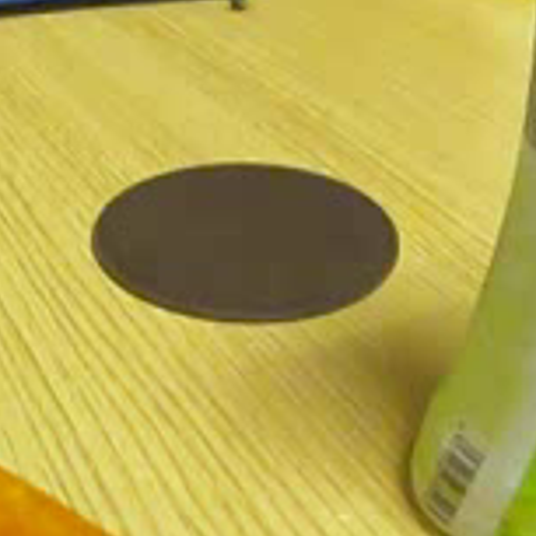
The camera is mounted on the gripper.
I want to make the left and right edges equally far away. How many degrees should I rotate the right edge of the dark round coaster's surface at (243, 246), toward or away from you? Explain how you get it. Normal (right, down, forward): [0.08, -0.81, -0.58]
Result: Turn it 6° toward me.
